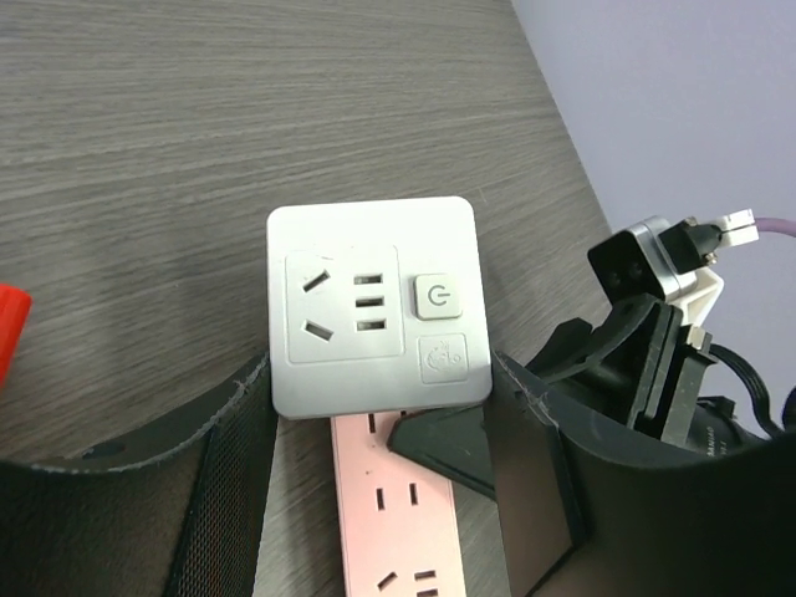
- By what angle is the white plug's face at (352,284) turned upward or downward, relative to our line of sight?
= upward by 16 degrees
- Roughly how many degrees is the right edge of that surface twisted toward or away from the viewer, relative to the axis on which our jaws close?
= away from the viewer by 3 degrees
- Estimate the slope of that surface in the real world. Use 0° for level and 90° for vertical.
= 36 degrees
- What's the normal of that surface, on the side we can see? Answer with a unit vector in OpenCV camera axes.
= [0.06, -0.24, -0.97]
